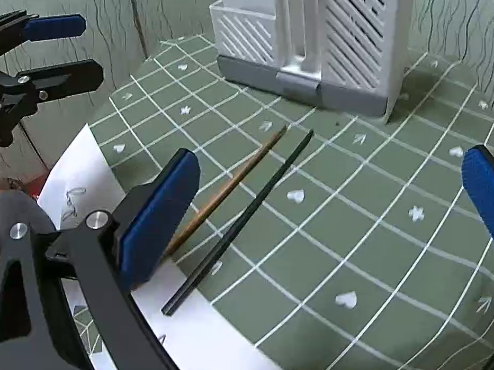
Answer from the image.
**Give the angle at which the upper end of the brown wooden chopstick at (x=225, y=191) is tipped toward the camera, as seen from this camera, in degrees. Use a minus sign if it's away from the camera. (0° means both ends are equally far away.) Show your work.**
Ends: upper (x=286, y=125); lower (x=164, y=256)
Axis, lower to upper (right, down, forward): x=0.60, y=-0.69, z=0.40
Result: -22

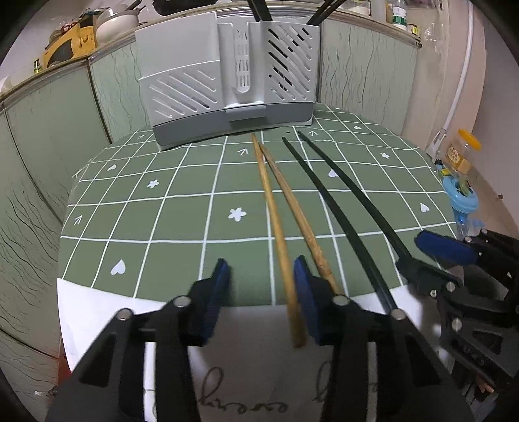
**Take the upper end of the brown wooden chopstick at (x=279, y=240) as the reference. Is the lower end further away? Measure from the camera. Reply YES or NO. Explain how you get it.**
Ends: lower (x=302, y=346); upper (x=253, y=133)
Axis, upper to lower (right, down, forward): x=0.13, y=0.72, z=-0.68
Result: NO

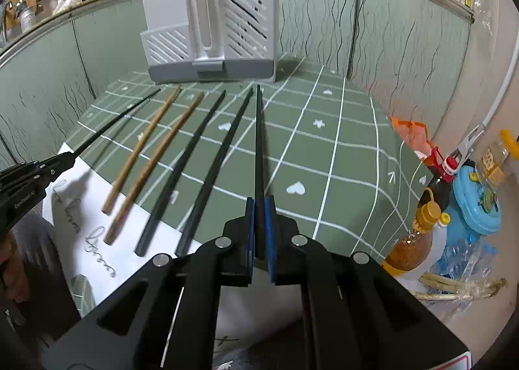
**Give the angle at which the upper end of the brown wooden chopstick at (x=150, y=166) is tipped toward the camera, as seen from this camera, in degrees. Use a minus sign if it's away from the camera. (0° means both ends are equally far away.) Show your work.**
Ends: upper (x=202, y=93); lower (x=107, y=244)
Axis, lower to upper (right, down, forward): x=0.18, y=-0.80, z=0.57
Result: -33

